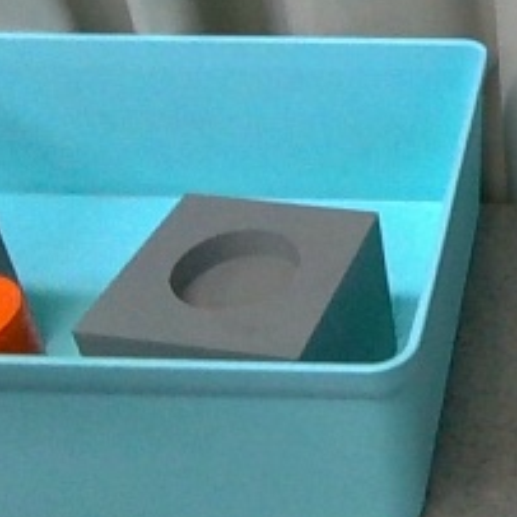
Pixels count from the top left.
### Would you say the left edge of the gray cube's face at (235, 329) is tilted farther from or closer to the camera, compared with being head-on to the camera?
Farther.

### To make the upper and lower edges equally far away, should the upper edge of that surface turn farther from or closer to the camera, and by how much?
Turn it 50° closer to the camera.

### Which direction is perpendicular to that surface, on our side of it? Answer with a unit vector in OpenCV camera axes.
[-0.19, -0.79, -0.59]

